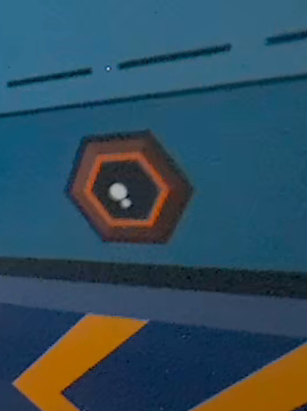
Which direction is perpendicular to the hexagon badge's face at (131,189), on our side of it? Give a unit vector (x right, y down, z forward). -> (-0.59, 0.53, -0.62)
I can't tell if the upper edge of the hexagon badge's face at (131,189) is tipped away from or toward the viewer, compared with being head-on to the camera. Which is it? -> Toward.
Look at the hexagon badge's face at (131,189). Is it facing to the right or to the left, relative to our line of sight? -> Left.
